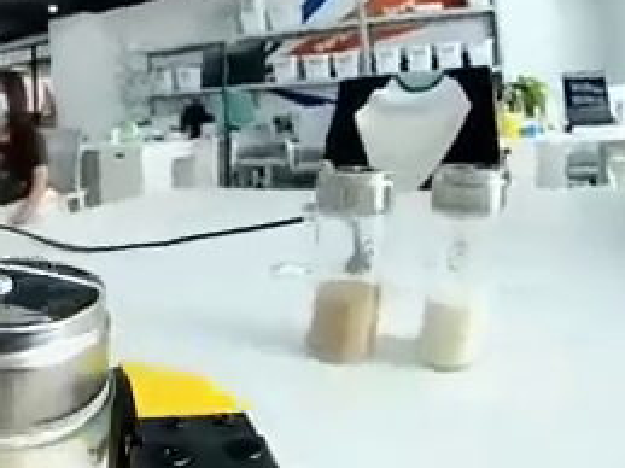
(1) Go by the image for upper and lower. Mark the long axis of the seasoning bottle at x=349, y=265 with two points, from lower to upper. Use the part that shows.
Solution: x=339, y=363 and x=350, y=167
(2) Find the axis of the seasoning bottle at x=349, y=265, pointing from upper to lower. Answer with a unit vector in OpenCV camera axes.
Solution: x=0.01, y=0.98, z=0.19
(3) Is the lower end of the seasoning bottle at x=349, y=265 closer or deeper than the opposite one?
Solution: deeper
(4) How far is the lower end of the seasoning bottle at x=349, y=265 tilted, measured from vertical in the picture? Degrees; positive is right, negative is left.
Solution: -3
